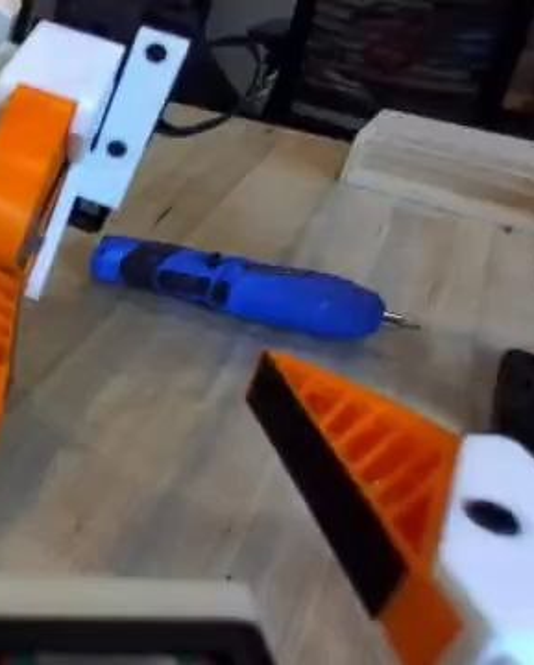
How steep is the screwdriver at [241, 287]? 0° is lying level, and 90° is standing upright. 1°
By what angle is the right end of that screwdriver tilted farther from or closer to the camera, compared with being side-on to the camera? Farther by 1°
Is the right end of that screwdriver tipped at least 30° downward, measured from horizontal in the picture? Nope
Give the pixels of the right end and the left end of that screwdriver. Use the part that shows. [417, 329] and [92, 252]
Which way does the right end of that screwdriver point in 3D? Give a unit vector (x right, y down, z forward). [0.96, 0.27, 0.06]
